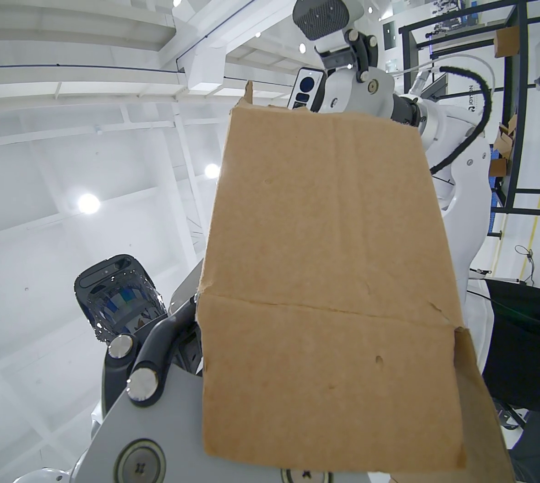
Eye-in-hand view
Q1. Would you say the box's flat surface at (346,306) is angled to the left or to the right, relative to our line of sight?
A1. To the right.

